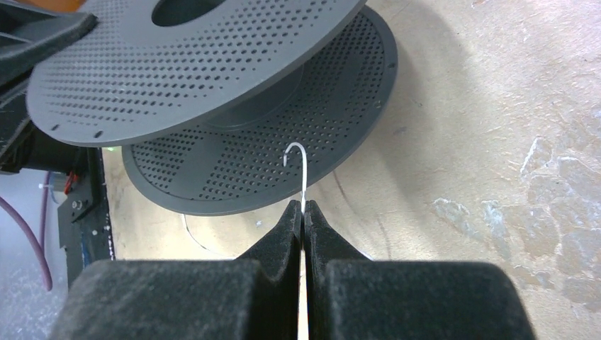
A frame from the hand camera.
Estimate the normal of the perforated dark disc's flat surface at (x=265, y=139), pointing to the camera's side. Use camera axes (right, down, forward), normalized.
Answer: x=-0.35, y=-0.46, z=-0.82
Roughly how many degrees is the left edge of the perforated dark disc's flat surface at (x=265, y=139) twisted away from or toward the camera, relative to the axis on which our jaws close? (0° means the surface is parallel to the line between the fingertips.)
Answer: 19 deg away.
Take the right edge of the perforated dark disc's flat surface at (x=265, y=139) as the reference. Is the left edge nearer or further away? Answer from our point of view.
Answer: Further away.
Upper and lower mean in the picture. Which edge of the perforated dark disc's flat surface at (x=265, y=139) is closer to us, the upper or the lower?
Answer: Lower.
